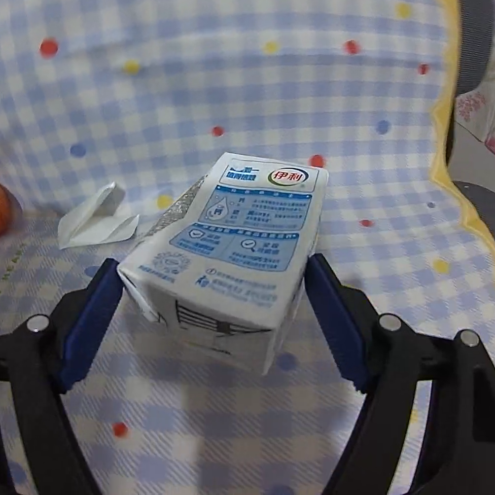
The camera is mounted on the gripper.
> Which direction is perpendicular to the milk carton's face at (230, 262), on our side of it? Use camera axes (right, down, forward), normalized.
(-0.02, -0.78, -0.63)
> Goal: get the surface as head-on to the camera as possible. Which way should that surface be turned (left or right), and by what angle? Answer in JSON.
{"turn": "right", "degrees": 4}
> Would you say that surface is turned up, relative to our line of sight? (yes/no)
Yes.
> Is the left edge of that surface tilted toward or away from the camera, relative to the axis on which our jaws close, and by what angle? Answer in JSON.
{"direction": "away", "degrees": 5}
